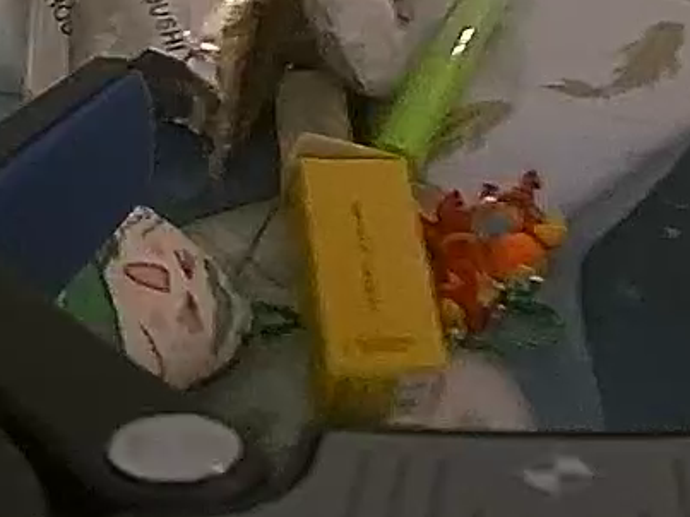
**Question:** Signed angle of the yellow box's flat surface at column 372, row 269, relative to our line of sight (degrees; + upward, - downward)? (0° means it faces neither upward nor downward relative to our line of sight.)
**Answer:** 34

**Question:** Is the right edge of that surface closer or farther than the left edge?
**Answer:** Farther.

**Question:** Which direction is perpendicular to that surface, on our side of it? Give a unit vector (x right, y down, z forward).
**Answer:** x=0.13, y=-0.57, z=-0.81

